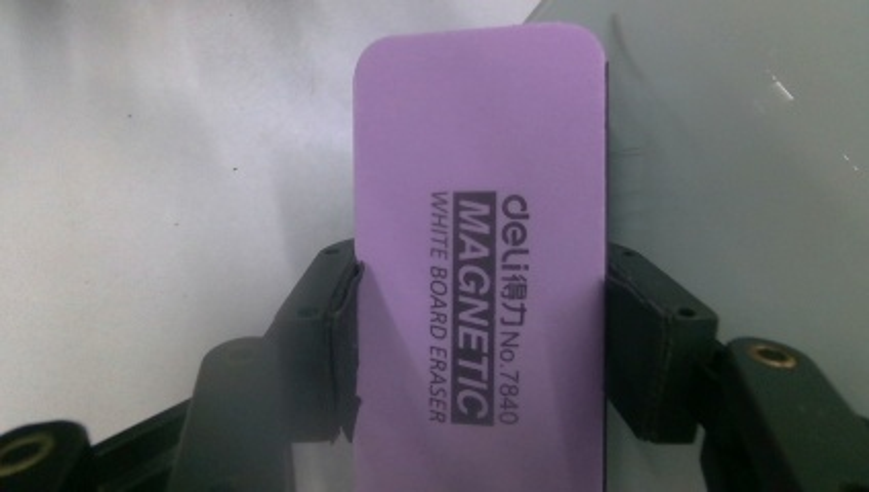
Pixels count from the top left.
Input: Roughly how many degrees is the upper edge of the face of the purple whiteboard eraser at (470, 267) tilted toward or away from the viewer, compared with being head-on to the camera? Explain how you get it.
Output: Normal (right, down, forward): [-0.14, 0.02, -0.99]
Result: Toward the viewer by 4°
